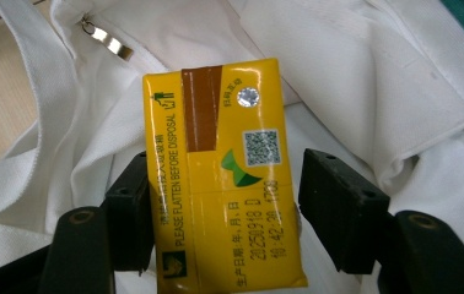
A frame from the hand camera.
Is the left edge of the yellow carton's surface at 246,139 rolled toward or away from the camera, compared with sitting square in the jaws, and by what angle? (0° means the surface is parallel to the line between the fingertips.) 4 deg away from the camera
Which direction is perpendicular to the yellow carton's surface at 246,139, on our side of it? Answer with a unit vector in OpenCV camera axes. (0.02, -0.11, -0.99)
